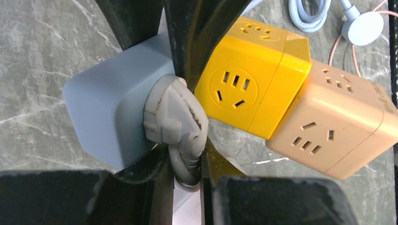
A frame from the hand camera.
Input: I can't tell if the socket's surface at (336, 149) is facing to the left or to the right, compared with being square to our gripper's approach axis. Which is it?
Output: To the left.
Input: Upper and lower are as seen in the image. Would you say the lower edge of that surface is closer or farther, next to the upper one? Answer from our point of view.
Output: Farther.
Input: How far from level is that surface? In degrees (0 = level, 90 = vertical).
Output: 46 deg.
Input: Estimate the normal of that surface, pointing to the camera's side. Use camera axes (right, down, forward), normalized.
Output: (-0.36, 0.54, -0.76)
